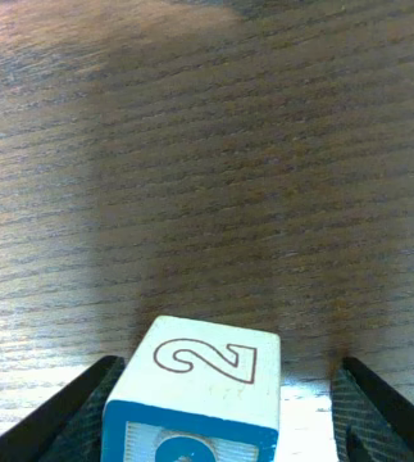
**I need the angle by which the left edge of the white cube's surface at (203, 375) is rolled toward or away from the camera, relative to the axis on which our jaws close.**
Toward the camera by 6 degrees

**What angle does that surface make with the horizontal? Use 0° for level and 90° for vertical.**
88 degrees

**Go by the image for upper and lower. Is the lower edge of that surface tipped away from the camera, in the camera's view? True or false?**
False

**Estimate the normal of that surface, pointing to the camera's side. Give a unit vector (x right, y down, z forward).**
[0.10, -0.95, -0.30]

